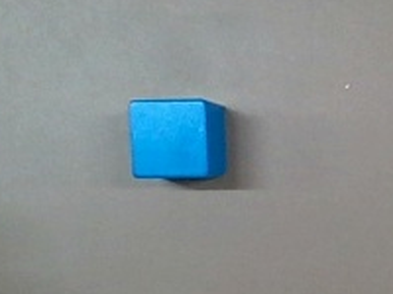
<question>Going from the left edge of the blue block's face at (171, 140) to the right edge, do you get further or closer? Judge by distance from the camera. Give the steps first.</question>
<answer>Normal (right, down, forward): (-0.25, 0.00, -0.97)
Result: Closer</answer>
